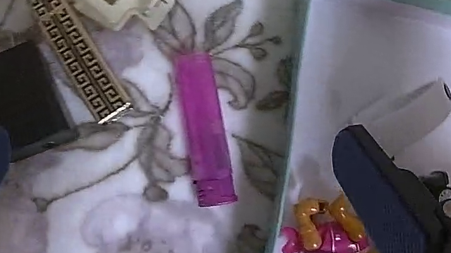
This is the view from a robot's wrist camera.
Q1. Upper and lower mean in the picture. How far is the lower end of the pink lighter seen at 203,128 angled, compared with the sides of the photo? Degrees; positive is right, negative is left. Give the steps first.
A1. Ends: lower 216,206; upper 189,50
Result: 10

